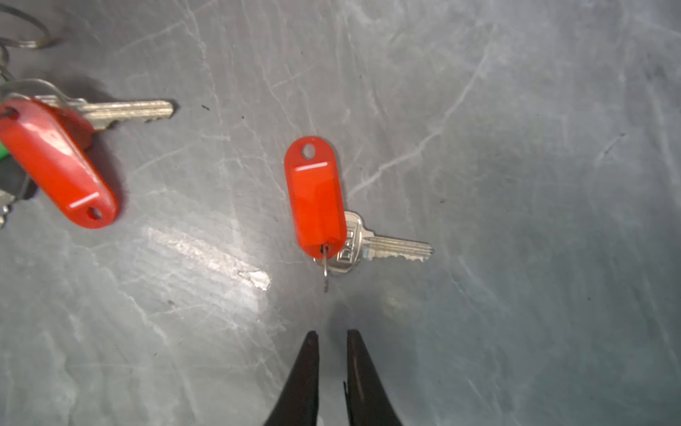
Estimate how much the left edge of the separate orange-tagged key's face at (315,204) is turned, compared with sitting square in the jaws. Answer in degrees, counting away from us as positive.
-1
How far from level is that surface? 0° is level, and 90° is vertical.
3°.
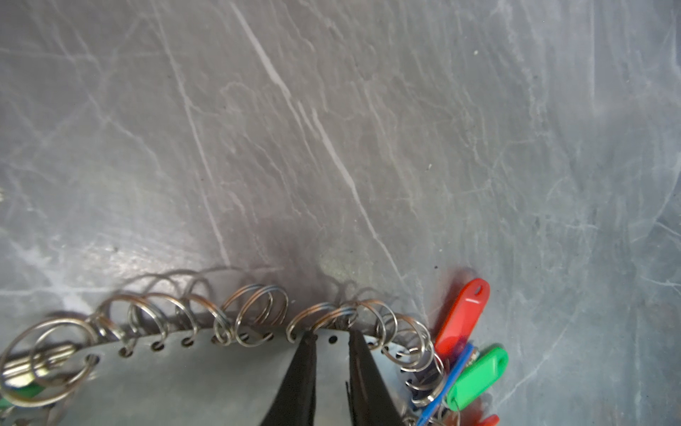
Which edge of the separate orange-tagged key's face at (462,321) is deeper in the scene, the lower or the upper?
The lower edge.
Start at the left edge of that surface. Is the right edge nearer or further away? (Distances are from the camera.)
Further away.
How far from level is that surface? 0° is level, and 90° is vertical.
1°.
